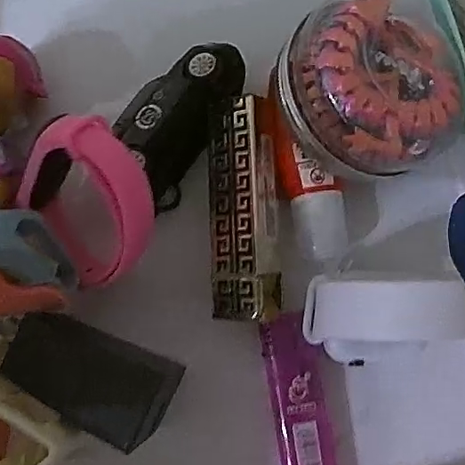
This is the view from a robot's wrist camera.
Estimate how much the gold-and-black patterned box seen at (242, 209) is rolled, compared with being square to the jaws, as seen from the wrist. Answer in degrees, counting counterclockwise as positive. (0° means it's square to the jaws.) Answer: 2
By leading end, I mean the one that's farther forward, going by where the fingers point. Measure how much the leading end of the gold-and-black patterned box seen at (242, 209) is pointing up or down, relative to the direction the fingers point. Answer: up by 52°
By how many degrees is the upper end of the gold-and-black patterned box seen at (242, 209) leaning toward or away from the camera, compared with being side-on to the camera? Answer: away by 4°
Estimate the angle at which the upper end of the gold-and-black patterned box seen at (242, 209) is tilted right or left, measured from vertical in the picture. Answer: left by 2°
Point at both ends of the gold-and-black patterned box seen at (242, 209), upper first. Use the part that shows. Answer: (238, 94) and (245, 322)
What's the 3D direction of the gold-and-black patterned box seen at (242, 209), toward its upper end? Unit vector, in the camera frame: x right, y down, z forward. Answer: [-0.03, -1.00, 0.03]
